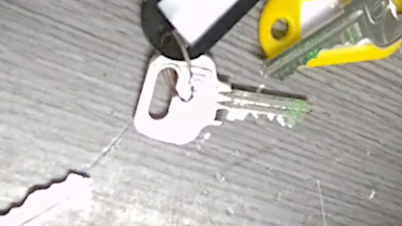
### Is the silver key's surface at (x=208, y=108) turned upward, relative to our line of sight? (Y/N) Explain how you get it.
Normal (right, down, forward): x=0.37, y=0.45, z=-0.81
Result: N

